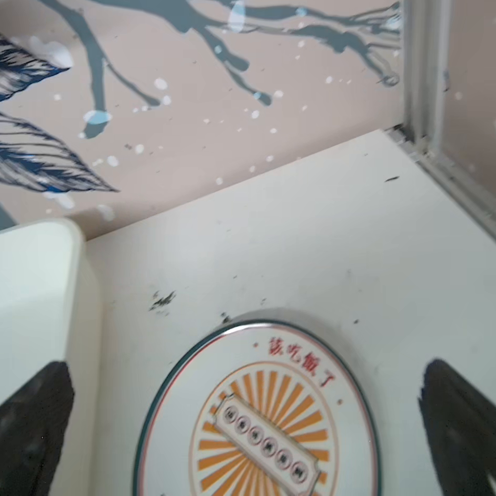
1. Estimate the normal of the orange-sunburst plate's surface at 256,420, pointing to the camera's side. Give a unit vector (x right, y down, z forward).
[-0.25, -0.61, -0.75]
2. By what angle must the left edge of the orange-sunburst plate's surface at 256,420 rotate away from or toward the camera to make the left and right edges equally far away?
Turn it toward the camera by 14 degrees.
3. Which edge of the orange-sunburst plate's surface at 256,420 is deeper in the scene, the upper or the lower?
The upper edge.
